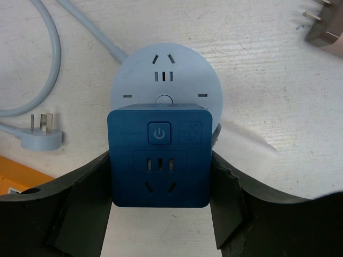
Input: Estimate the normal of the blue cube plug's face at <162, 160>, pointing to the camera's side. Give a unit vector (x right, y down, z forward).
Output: x=-0.04, y=0.13, z=-0.99
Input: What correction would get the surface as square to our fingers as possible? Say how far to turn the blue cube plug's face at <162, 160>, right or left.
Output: Turn it right by 3 degrees.
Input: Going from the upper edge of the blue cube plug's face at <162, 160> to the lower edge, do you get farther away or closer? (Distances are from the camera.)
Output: Farther away.
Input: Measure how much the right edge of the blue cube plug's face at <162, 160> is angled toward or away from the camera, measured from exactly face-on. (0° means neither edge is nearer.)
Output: Toward the camera by 5 degrees.
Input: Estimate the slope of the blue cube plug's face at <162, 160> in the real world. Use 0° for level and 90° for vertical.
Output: 6 degrees.
